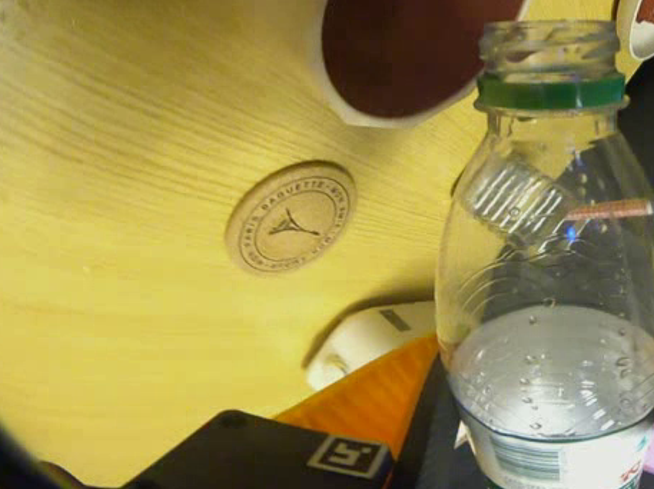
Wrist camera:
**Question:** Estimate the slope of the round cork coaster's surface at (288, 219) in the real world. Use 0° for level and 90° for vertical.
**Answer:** 2°.

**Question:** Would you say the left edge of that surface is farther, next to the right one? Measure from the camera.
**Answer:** No.

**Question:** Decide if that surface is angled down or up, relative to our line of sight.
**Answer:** Down.

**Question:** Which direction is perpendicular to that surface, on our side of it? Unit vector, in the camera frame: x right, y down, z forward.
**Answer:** (0.56, 0.62, -0.55)

